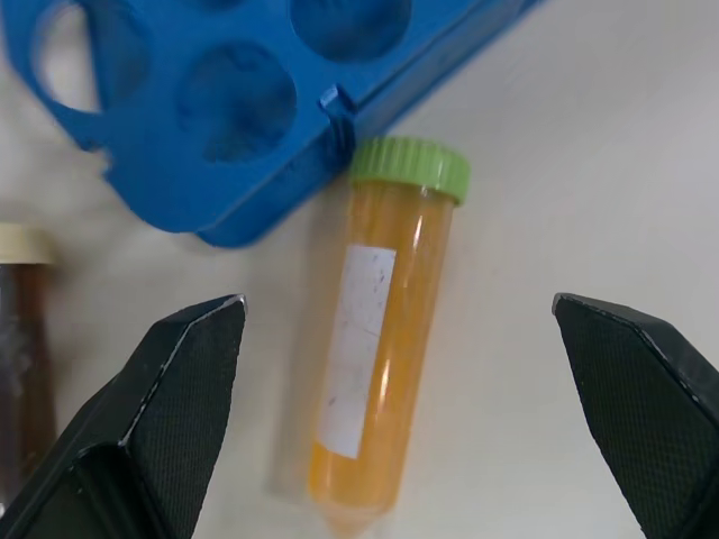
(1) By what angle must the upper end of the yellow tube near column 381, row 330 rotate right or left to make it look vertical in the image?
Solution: turn it left by 10°
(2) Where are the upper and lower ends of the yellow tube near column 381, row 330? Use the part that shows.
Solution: column 414, row 140 and column 345, row 538
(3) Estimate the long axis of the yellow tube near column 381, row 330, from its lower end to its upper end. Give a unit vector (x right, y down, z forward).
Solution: [0.16, -0.99, -0.05]
